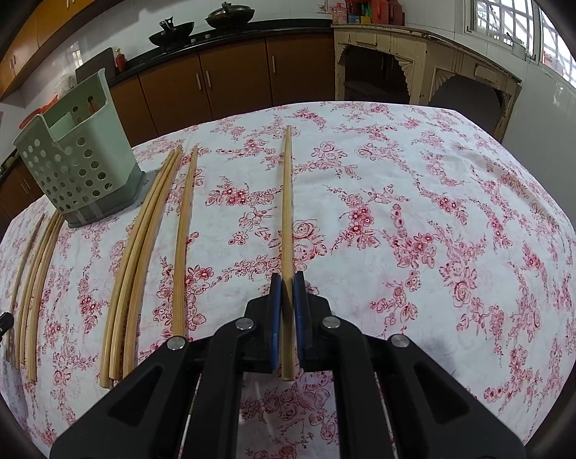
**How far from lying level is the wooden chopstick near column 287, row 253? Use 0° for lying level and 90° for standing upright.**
0°

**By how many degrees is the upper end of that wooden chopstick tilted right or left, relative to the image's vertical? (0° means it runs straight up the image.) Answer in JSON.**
{"direction": "none", "degrees": 0}

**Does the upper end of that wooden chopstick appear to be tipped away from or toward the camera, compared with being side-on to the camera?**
away

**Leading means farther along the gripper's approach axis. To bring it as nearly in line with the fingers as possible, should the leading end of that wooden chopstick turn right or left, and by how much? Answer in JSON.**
{"turn": "none", "degrees": 0}

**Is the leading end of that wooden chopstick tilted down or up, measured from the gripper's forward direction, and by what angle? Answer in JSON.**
{"direction": "up", "degrees": 36}

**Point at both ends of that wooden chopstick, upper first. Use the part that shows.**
column 287, row 125 and column 287, row 380

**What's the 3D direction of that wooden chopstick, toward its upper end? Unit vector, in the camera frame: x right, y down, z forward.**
[0.00, -0.78, 0.62]

